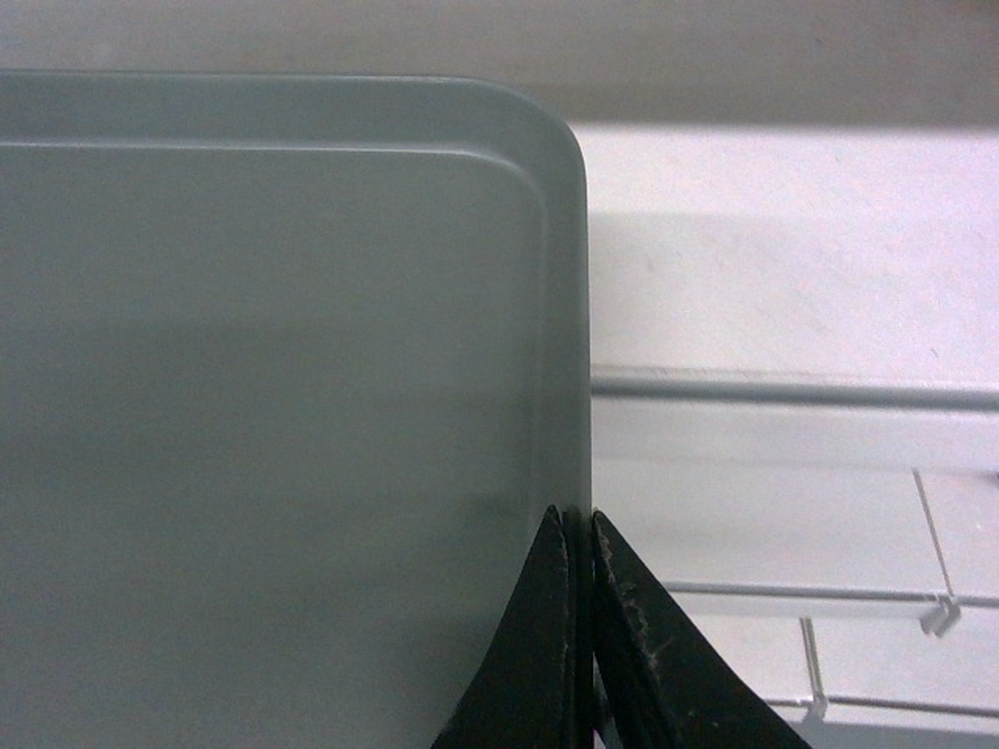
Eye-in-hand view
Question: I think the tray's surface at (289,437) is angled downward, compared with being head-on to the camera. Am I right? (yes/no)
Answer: no

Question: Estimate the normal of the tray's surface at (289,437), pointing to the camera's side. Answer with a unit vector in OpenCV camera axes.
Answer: (-0.02, -0.53, -0.85)

